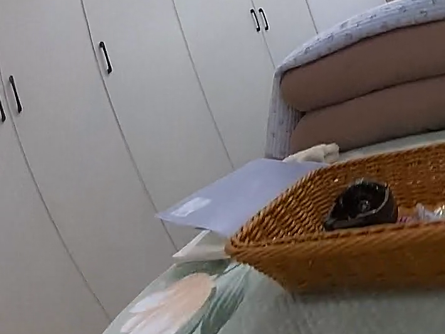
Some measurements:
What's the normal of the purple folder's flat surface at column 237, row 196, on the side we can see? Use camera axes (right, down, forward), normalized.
(-0.18, -0.94, -0.29)
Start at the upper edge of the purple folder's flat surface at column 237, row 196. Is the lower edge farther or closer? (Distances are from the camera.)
closer
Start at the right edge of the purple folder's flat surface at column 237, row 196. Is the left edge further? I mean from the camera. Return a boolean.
true
